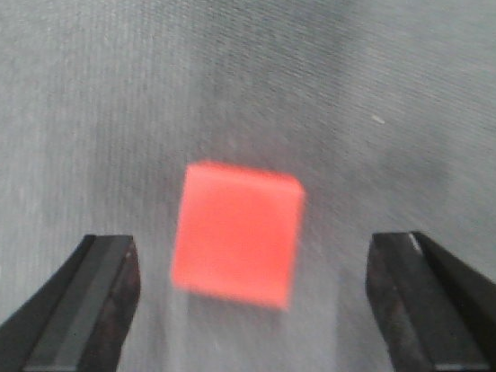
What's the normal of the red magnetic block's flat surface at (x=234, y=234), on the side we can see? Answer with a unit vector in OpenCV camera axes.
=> (-0.06, 0.07, -1.00)
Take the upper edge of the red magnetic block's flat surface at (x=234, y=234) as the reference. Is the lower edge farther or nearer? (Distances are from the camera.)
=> farther
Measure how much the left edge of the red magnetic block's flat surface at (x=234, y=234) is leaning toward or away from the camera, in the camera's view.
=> away from the camera by 5 degrees
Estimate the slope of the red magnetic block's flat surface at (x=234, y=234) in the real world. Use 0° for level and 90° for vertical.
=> 2 degrees
